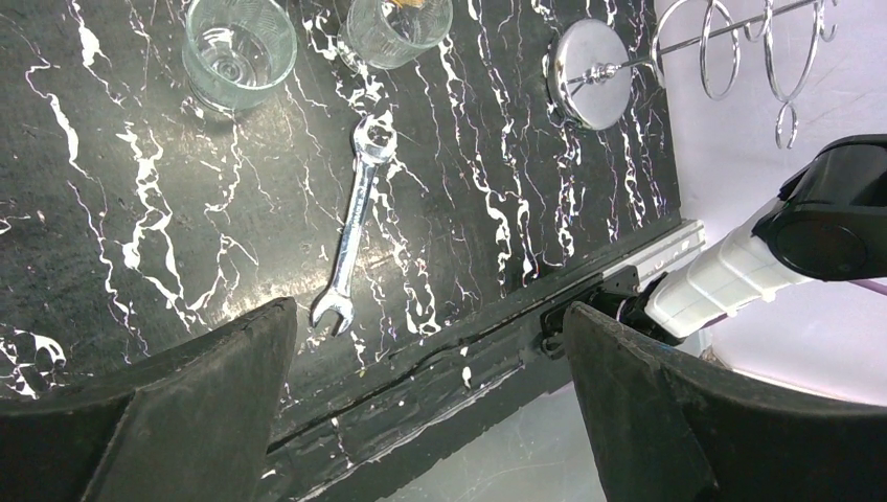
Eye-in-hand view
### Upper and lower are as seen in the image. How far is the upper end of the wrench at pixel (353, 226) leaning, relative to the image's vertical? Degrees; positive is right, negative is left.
13

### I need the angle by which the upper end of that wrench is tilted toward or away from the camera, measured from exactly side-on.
2° away from the camera

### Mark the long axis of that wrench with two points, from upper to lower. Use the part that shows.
(378, 117) and (329, 334)

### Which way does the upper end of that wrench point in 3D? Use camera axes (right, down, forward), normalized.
[0.22, -0.98, 0.02]

